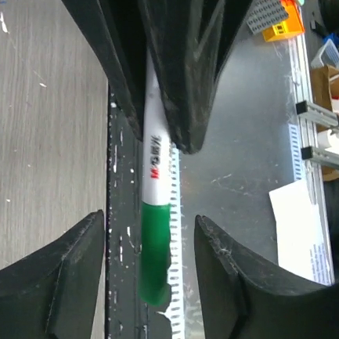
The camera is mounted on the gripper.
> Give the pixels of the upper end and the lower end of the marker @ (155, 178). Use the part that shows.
(155, 52) and (155, 304)
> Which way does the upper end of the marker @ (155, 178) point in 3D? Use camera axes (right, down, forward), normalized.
[0.01, -0.96, -0.27]
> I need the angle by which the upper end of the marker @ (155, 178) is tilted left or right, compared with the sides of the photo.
0°
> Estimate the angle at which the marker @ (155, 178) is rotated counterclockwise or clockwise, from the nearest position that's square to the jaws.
0°
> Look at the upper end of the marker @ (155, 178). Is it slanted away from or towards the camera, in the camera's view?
Towards the camera
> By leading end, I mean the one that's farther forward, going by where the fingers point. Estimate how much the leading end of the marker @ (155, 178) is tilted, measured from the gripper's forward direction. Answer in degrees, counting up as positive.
57
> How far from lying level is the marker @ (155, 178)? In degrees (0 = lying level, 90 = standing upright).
24°
